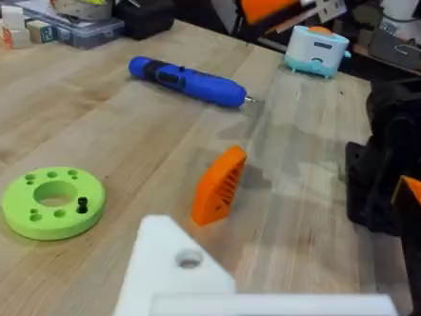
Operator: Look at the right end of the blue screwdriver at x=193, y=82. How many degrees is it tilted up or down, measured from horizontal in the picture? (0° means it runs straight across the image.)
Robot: 16° down.
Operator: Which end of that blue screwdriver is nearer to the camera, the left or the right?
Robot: Right.
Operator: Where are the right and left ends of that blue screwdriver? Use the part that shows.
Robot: x=252, y=100 and x=129, y=63
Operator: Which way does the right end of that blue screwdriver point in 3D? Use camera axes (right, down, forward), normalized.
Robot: (0.94, 0.29, -0.15)
